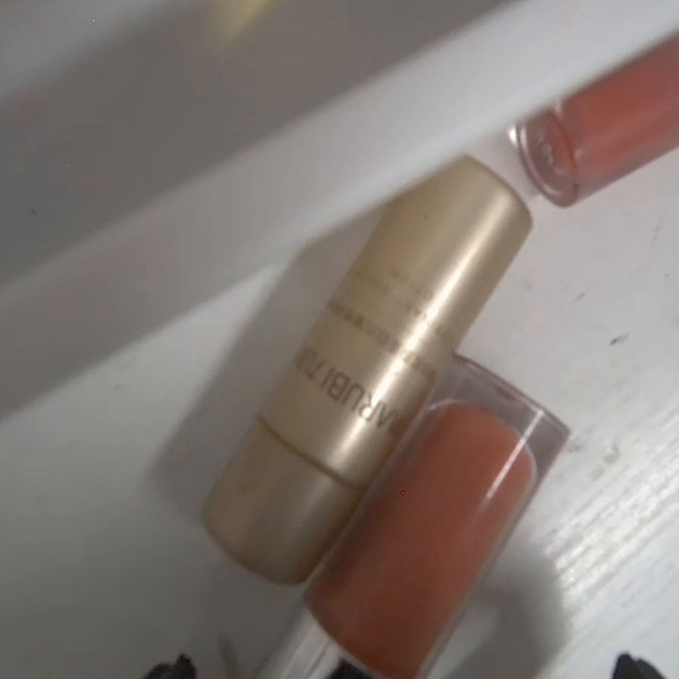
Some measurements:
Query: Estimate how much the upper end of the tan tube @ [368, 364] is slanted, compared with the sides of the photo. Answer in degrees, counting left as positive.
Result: -32
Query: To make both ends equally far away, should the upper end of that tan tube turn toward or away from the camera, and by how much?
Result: turn it 1° away from the camera
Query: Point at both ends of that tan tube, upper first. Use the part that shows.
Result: [489, 170] and [243, 564]
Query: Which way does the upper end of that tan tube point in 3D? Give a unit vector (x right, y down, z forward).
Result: [0.55, -0.83, -0.01]
